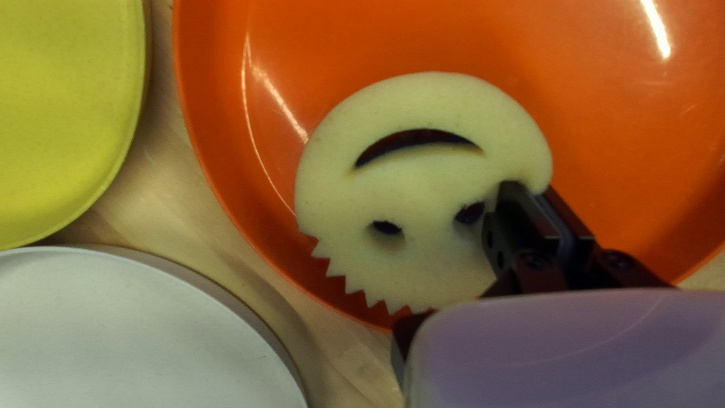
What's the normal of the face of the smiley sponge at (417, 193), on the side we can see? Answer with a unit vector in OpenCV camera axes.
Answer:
x=-0.14, y=0.46, z=-0.88
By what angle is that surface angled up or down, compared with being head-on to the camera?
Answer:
Down by 26°
